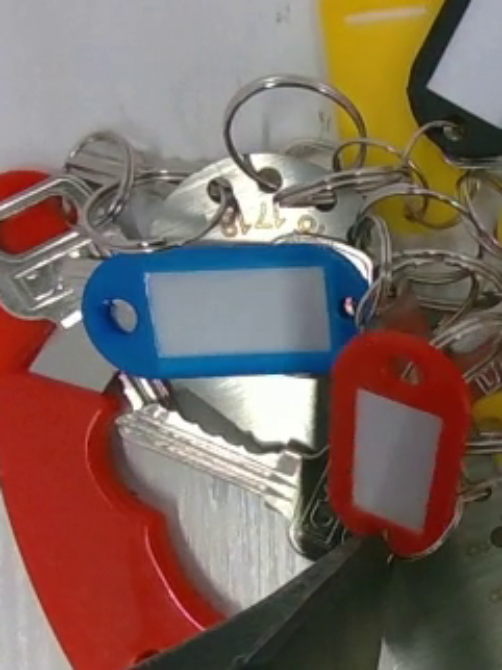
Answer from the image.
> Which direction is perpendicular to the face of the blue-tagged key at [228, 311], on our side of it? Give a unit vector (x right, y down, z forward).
(-0.27, 0.10, -0.96)
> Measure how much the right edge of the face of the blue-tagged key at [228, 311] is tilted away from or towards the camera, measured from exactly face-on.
Towards by 17 degrees.
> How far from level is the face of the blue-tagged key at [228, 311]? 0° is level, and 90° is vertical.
3 degrees.
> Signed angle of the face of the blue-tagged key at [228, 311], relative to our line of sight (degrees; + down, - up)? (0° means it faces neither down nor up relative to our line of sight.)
5
